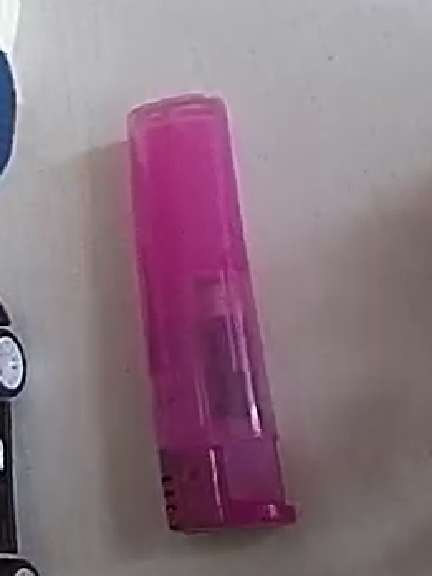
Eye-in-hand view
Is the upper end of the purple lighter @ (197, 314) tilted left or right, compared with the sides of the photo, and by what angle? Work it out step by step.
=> Ends: upper (177, 96); lower (226, 529)
Result: 7 deg left
